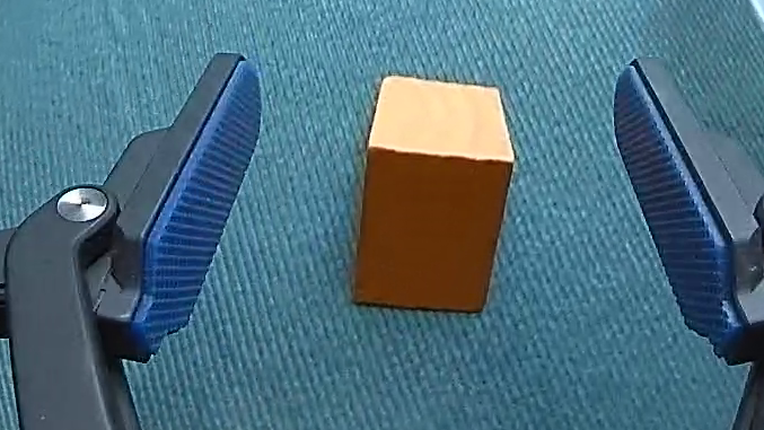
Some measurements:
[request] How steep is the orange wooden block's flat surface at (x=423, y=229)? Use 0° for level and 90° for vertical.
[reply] 51°
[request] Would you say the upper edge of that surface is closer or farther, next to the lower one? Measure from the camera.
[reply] closer
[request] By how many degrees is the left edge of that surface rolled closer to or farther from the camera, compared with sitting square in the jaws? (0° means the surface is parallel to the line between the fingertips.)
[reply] 1° farther
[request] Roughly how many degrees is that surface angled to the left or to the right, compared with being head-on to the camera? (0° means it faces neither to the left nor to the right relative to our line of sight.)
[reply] 1° left
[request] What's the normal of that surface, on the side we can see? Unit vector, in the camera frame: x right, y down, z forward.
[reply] (-0.07, 0.62, -0.78)
